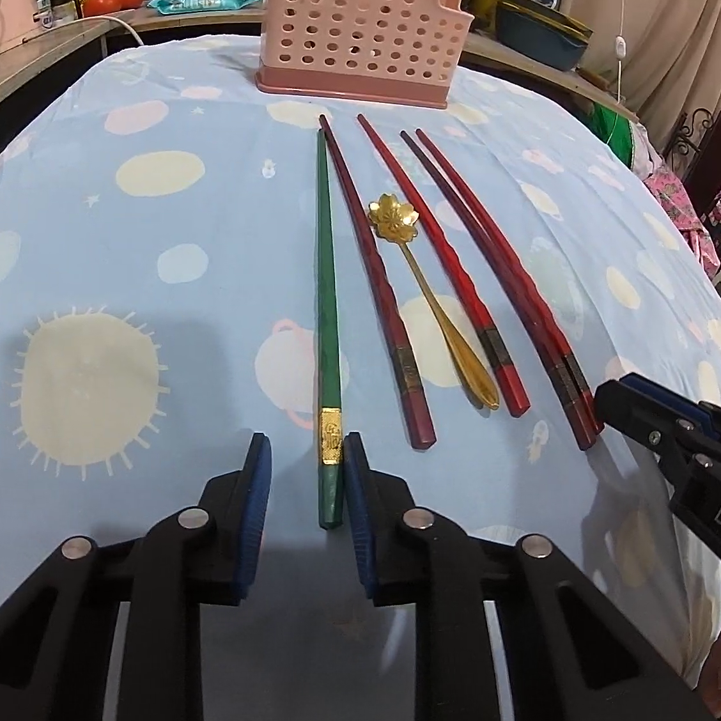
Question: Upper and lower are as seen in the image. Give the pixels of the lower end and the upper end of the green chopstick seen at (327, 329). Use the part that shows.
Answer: (330, 528) and (320, 130)

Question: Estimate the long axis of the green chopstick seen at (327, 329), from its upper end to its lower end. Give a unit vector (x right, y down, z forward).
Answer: (0.06, 0.86, -0.51)

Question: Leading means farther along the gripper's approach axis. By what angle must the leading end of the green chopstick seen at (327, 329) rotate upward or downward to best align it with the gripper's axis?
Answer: Turn it 41 degrees down.

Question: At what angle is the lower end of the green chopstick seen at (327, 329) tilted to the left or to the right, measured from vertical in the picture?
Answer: 1 degree right.

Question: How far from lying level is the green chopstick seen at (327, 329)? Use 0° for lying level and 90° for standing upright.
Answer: 0 degrees.

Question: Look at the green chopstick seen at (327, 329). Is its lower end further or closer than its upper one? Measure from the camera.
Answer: Closer.

